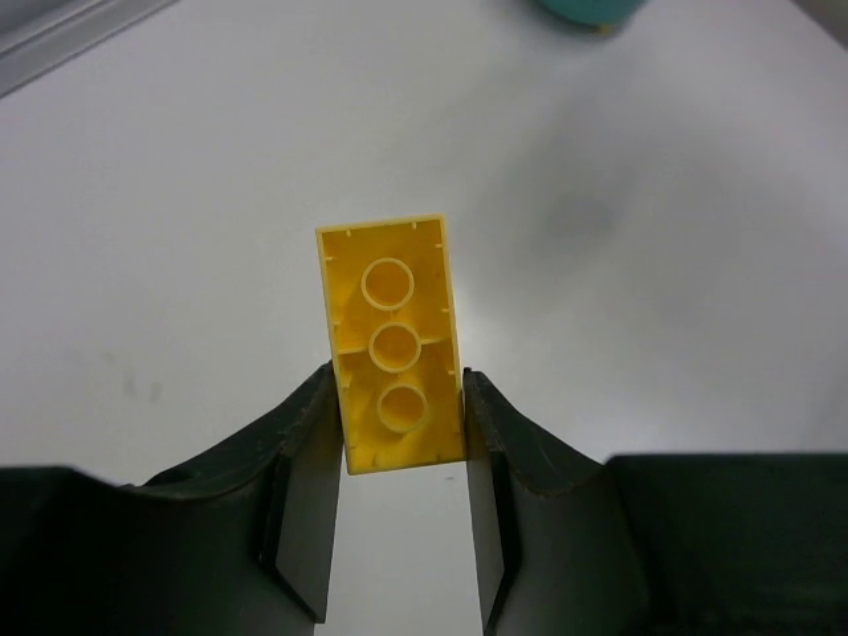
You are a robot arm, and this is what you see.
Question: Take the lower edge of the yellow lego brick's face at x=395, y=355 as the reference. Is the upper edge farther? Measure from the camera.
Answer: No

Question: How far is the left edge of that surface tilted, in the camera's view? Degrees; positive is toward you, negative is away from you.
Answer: 2

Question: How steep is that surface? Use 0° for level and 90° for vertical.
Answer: 21 degrees

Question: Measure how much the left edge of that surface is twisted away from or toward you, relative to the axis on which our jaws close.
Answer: 5 degrees toward me

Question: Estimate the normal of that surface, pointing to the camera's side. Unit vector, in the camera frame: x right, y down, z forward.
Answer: (0.08, 0.07, -0.99)

